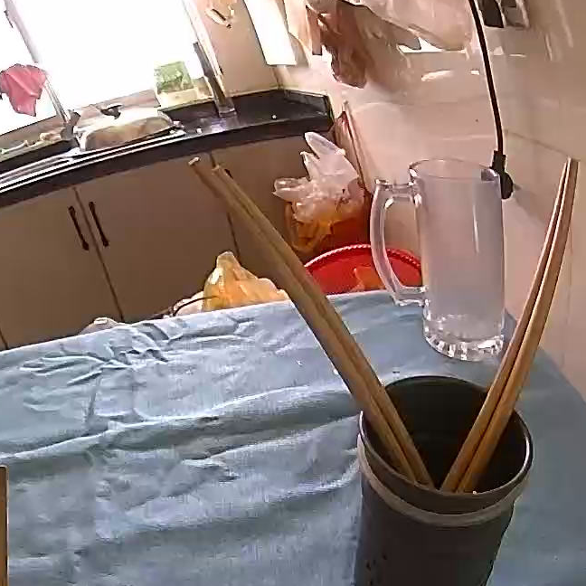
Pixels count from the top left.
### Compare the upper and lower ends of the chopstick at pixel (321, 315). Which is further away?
lower

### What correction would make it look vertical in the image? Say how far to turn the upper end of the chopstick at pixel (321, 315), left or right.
turn it right by 34 deg

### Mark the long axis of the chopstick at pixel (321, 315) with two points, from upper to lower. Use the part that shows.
(195, 157) and (421, 491)

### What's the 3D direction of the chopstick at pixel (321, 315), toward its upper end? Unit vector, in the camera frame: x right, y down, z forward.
(-0.57, -0.78, -0.23)

